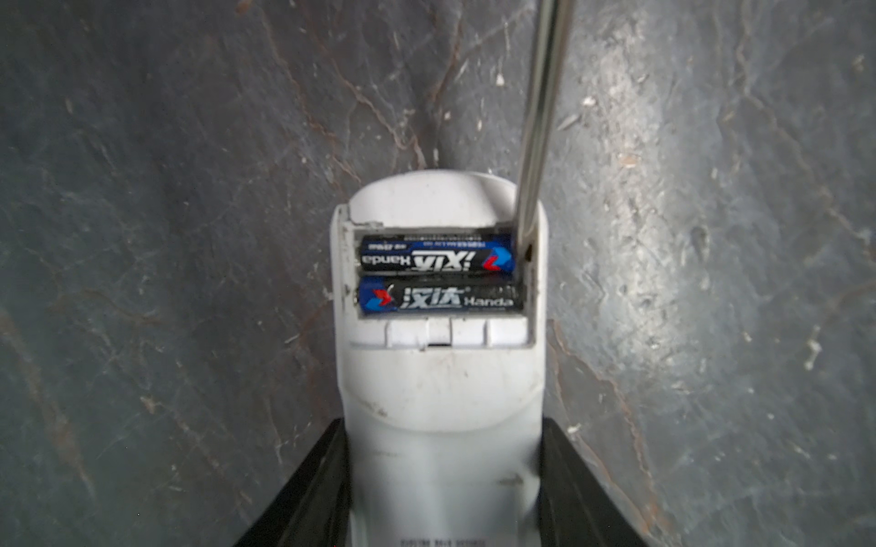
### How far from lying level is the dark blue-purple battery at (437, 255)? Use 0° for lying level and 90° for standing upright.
3°

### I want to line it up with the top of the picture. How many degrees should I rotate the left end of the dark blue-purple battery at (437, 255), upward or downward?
0°

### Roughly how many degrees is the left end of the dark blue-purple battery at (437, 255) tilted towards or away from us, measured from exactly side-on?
3° away from us

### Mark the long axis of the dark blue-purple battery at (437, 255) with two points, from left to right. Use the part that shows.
(359, 255) and (514, 254)

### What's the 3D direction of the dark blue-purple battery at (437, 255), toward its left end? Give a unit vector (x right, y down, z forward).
(-1.00, 0.00, 0.05)

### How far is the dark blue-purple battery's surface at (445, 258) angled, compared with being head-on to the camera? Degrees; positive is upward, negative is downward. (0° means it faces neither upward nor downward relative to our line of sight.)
-16

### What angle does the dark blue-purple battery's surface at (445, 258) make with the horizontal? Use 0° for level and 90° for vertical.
10°

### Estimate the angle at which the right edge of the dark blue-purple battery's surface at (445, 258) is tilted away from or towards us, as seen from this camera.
1° towards us

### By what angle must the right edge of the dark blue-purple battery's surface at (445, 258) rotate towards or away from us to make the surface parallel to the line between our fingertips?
turn it 2° away from us

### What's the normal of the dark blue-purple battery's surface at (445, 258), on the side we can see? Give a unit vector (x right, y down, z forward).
(-0.05, 0.31, -0.95)

